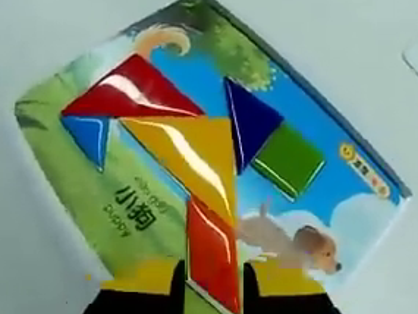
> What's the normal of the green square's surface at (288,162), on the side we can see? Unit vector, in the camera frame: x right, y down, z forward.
x=0.08, y=-0.32, z=-0.95
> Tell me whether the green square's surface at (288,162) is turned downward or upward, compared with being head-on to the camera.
upward
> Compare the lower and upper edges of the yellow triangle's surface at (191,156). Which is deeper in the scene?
the upper edge
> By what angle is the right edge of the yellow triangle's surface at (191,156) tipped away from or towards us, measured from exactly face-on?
2° away from us
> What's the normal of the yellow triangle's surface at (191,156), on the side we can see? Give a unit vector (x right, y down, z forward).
x=0.08, y=-0.32, z=-0.94
